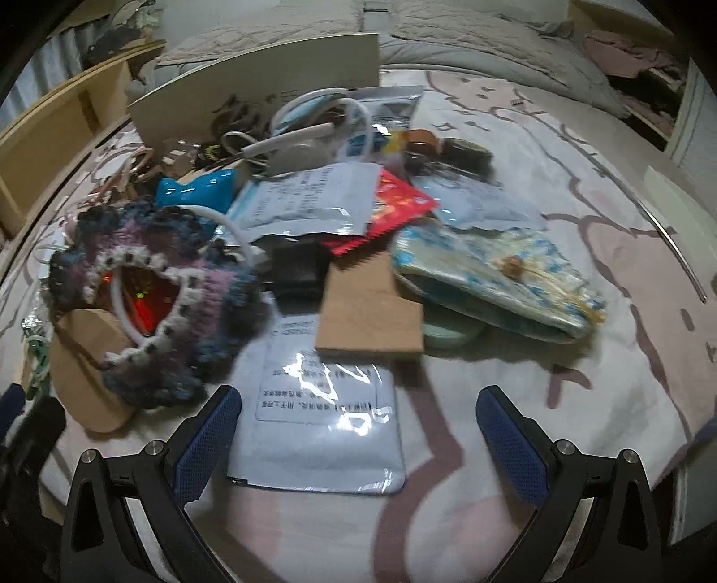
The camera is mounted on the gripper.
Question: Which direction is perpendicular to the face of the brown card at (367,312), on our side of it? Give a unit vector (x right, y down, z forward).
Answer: [-0.10, -0.57, -0.81]

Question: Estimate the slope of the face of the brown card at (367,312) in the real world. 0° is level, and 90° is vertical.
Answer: 4°

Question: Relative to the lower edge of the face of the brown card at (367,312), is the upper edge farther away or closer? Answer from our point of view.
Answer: Farther away

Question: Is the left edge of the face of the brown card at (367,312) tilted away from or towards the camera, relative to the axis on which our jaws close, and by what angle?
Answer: Away from the camera by 6°

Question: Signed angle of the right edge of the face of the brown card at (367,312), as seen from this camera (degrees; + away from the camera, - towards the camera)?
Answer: -5

